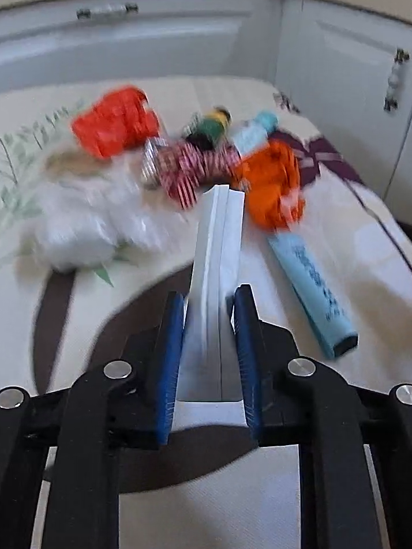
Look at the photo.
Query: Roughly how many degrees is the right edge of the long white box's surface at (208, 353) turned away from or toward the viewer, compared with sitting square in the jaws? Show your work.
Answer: Normal (right, down, forward): [-0.03, -0.44, -0.90]
Line between the fingertips: [1.00, 0.00, 0.01]
Result: 2° toward the viewer
